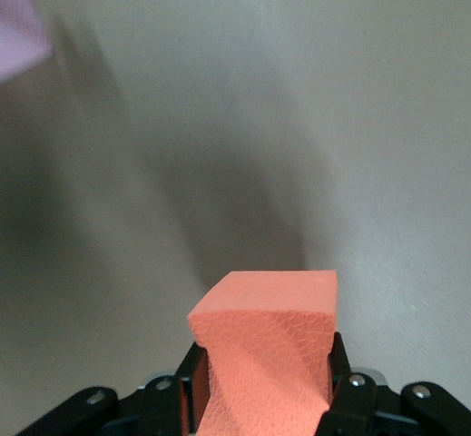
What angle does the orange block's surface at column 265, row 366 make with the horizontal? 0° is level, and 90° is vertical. 4 deg.
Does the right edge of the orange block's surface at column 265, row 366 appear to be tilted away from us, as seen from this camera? No.
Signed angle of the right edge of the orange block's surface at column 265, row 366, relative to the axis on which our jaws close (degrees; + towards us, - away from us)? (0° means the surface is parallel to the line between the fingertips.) 5
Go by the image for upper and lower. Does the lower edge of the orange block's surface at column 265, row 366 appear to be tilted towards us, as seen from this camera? No.
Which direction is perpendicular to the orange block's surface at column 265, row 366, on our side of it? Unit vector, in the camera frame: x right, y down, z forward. [-0.23, 0.11, -0.97]
